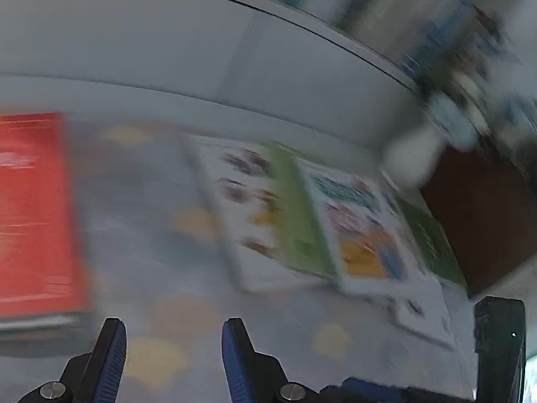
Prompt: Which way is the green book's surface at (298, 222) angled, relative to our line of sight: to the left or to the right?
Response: To the right.

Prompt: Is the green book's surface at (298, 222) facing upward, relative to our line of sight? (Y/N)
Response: Y

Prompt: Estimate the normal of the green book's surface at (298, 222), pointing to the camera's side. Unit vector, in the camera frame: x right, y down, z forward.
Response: x=0.49, y=-0.63, z=-0.60

